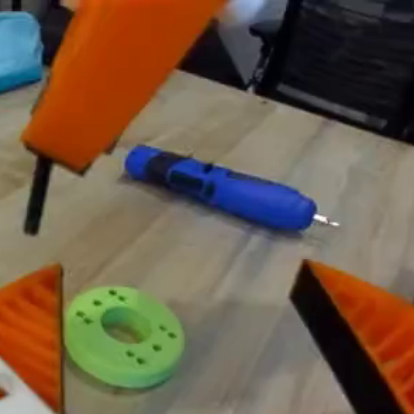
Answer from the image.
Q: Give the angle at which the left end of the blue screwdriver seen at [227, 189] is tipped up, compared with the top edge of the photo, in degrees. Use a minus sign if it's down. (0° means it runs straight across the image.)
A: 18
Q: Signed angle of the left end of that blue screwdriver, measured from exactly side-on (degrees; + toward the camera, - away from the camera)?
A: -5
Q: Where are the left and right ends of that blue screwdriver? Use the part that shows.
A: [127, 156] and [338, 226]
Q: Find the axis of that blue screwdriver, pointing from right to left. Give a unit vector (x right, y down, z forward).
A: [-0.93, -0.35, 0.11]
